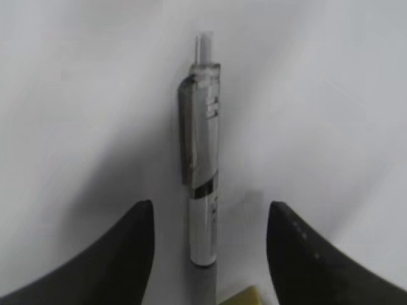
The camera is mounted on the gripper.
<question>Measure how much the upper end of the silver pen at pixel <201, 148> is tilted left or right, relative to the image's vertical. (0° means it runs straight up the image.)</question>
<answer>1 deg left</answer>
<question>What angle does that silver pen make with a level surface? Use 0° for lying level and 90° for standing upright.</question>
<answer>1 deg</answer>
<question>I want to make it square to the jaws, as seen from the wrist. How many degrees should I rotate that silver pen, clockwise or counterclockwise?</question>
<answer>turn it 1 deg clockwise</answer>
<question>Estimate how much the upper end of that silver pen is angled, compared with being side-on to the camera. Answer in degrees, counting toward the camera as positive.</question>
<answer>21</answer>
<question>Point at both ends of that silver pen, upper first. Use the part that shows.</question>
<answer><199, 33> and <202, 266></answer>
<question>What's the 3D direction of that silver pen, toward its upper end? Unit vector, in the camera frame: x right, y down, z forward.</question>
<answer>x=-0.01, y=-0.94, z=-0.33</answer>
